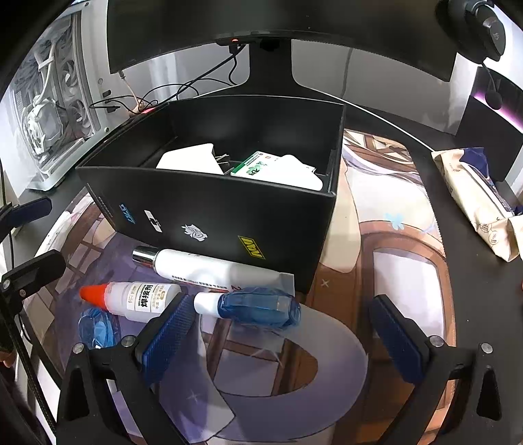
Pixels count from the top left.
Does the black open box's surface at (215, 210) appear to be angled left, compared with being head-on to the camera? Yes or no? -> Yes
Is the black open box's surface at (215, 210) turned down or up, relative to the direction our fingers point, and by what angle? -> Down by 36°
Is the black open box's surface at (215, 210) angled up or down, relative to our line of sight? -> Down
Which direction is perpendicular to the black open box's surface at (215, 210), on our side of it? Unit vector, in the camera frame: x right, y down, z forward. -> (-0.35, 0.70, -0.63)
